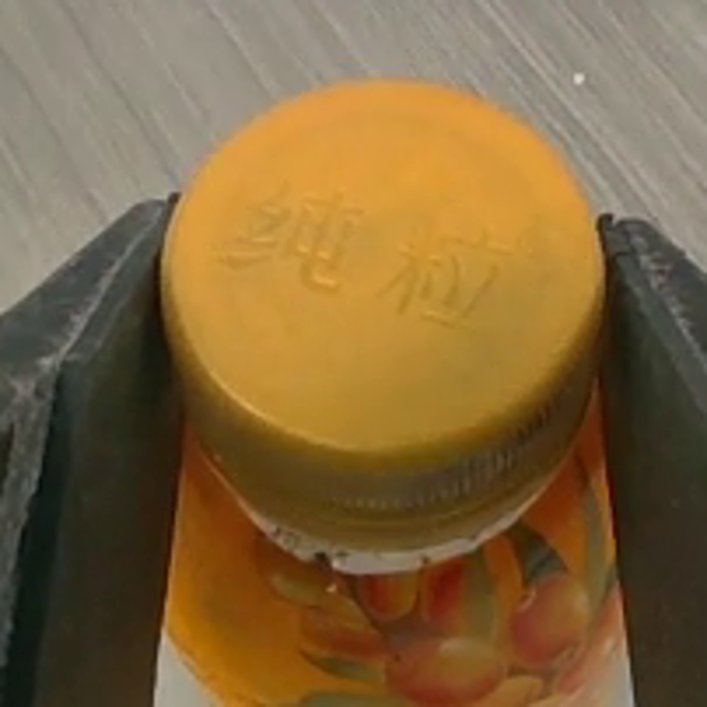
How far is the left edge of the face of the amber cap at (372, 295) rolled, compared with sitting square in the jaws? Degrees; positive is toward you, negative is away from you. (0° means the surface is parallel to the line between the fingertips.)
0

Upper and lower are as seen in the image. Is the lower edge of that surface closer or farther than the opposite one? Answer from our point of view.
Closer

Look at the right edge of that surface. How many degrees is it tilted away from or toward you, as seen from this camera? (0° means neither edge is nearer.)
Toward me by 1 degree

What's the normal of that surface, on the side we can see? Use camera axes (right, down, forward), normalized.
[-0.03, -0.42, -0.91]

